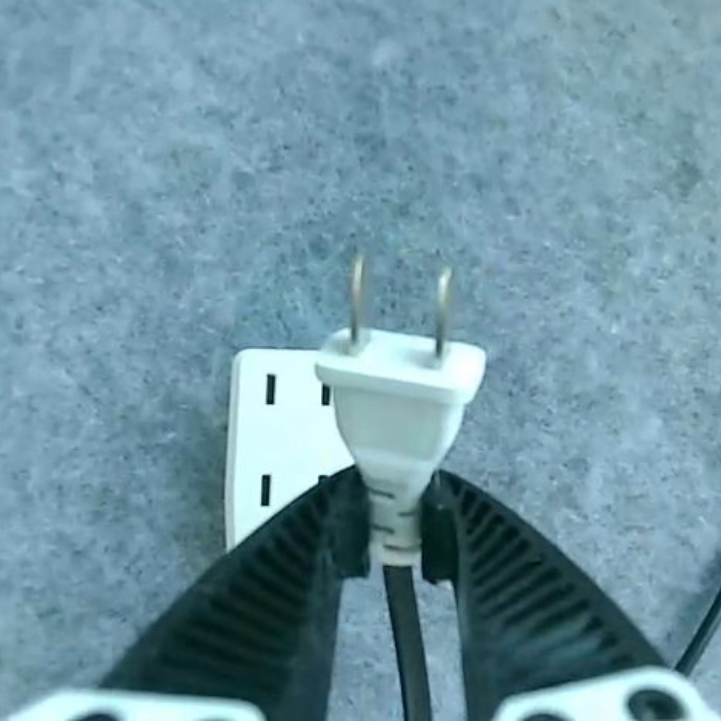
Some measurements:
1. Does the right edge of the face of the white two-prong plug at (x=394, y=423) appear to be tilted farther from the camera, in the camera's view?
nope
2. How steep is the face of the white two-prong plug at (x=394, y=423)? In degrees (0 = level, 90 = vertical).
47 deg
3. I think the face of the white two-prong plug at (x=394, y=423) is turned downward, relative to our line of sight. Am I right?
yep
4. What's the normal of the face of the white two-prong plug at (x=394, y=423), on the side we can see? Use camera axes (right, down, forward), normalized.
[-0.30, 0.58, -0.76]
